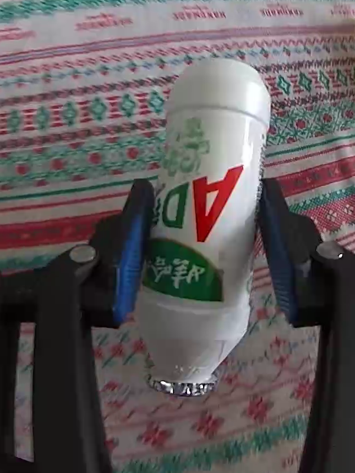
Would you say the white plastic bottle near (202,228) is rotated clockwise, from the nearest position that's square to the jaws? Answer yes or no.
yes
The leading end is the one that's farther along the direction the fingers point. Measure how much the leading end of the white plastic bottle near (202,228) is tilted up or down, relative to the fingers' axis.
53 degrees up
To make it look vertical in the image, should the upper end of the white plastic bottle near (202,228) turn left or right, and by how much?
turn it 7 degrees left
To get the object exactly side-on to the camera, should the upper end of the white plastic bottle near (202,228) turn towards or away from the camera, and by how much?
0 degrees
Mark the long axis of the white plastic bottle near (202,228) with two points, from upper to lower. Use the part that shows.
(222,58) and (179,394)
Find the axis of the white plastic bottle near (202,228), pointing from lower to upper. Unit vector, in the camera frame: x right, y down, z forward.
[0.13, -0.99, -0.03]
